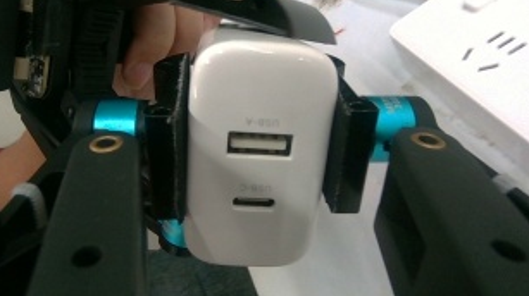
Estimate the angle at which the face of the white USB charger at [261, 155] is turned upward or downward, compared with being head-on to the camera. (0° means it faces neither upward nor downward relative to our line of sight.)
22° downward
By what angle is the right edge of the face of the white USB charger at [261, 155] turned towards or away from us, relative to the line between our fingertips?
2° towards us
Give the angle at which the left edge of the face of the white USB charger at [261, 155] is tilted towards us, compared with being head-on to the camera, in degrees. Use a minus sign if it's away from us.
5
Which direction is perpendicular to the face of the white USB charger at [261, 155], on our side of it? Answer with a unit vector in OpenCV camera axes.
[0.09, 0.35, -0.93]
